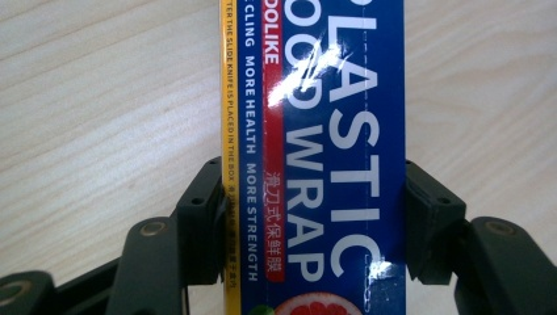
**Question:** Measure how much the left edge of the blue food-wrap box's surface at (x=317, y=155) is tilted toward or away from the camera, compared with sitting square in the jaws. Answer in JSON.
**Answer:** {"direction": "toward", "degrees": 2}

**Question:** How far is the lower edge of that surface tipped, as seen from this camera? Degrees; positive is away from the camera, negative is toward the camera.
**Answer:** 1

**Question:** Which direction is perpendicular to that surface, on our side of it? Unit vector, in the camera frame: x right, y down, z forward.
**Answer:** [0.04, 0.02, -1.00]

